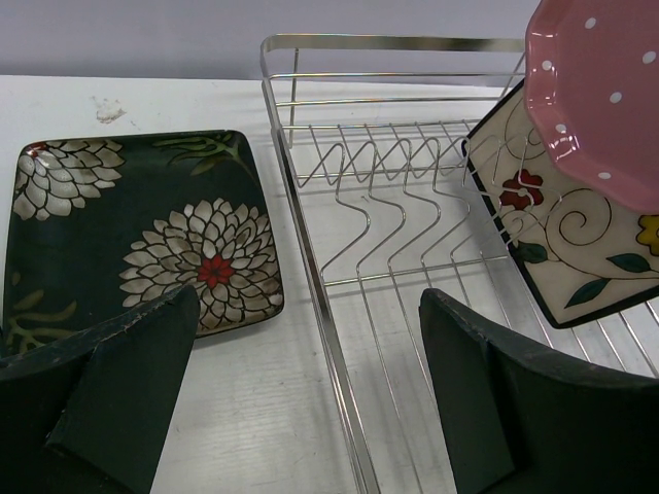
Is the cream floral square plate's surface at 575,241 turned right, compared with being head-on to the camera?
No.

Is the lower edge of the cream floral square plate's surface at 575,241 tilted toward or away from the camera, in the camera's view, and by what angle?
6° toward.

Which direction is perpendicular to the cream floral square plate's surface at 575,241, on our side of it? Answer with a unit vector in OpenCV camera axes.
(-0.82, -0.08, -0.57)

